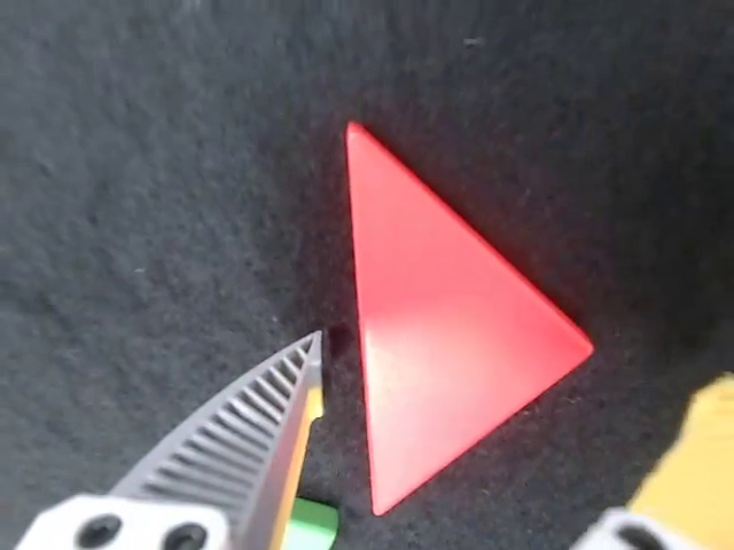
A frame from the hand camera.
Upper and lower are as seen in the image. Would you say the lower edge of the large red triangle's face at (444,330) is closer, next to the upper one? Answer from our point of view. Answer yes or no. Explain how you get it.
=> Normal (right, down, forward): [-0.04, 0.39, -0.92]
Result: no
